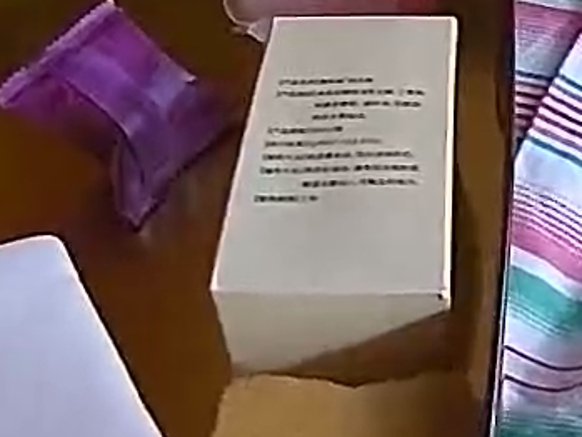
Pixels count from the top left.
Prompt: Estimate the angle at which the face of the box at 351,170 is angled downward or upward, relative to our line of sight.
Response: Upward by 46°

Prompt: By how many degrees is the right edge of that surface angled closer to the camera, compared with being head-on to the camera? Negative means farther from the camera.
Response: 8

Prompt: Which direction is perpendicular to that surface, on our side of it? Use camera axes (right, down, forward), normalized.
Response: [-0.14, -0.68, -0.72]

